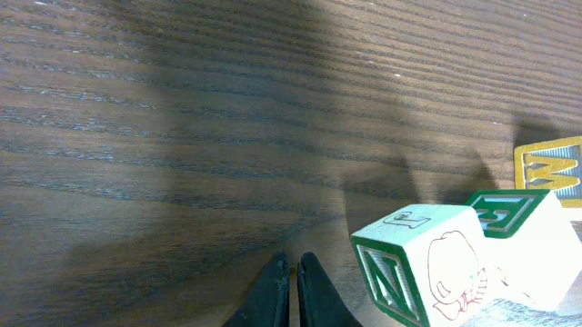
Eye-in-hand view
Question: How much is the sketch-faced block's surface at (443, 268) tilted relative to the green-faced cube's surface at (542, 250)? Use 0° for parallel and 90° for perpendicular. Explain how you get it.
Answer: Normal (right, down, forward): [0.33, -0.10, -0.94]
Other normal: [0.34, -0.08, -0.94]
Result: 1 degree

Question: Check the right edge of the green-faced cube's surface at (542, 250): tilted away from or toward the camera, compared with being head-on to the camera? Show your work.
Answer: Normal (right, down, forward): [0.34, -0.08, -0.94]
Result: away

